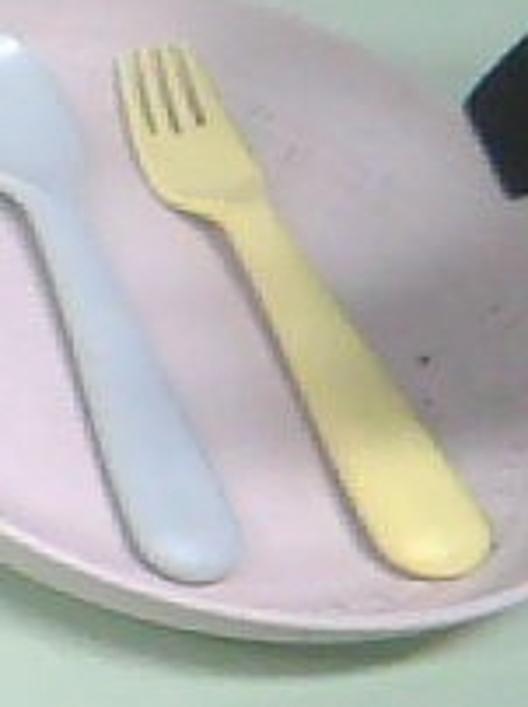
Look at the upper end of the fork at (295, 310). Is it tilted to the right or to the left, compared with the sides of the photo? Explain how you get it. Ends: upper (136, 49); lower (458, 576)
Result: to the left
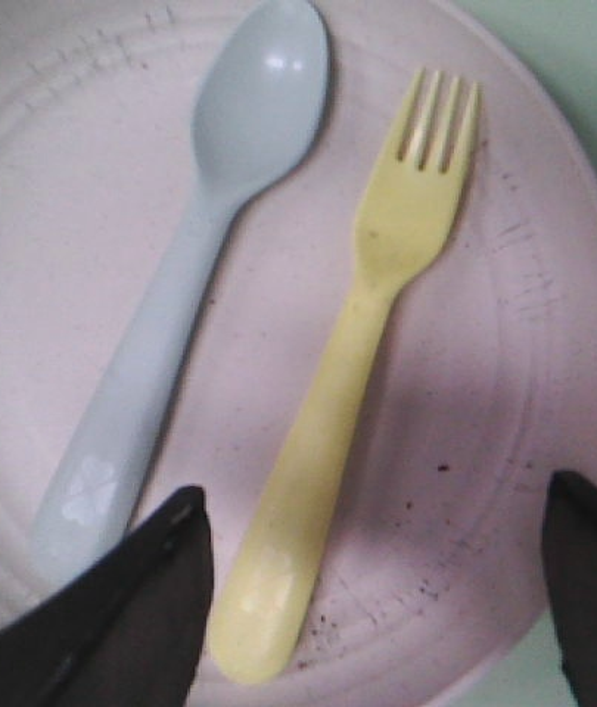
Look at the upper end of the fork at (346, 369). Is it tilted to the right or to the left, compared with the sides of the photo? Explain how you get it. Ends: upper (454, 75); lower (232, 680)
Result: to the right
